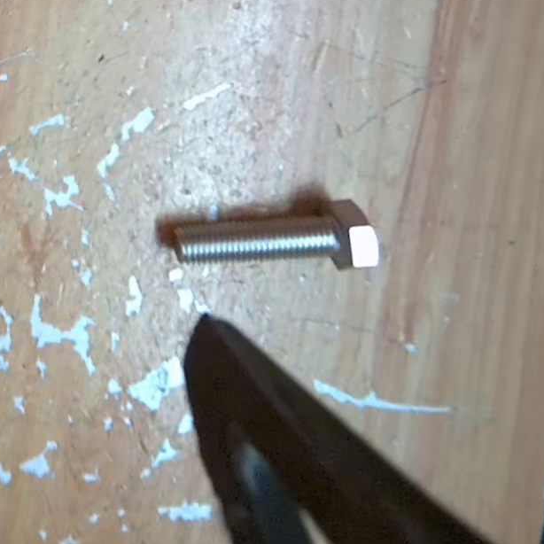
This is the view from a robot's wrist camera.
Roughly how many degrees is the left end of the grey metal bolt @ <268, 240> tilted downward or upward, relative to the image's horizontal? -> 3° down
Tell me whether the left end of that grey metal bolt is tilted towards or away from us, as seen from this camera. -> towards
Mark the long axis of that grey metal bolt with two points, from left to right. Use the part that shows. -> <174, 244> and <377, 234>
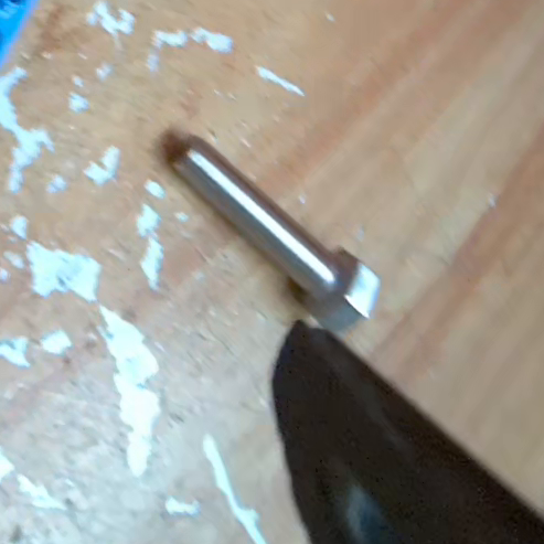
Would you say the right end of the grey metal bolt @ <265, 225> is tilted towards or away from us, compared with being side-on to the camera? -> away
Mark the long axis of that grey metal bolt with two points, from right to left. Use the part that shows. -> <367, 318> and <178, 145>
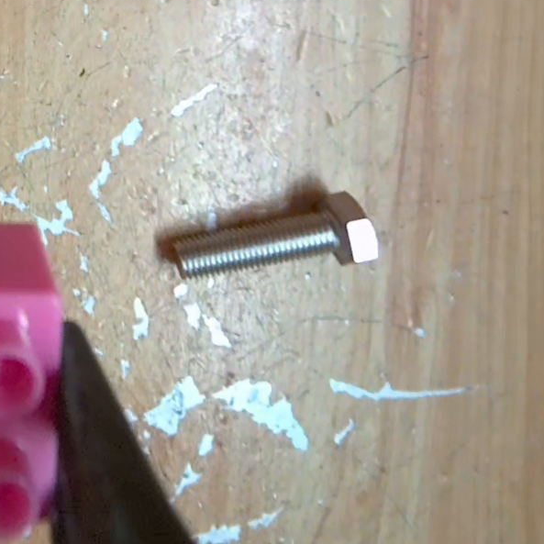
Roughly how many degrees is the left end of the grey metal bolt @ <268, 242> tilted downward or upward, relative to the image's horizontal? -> 10° down
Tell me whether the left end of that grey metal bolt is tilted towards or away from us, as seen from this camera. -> towards
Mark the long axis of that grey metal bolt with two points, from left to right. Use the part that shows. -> <174, 259> and <373, 223>
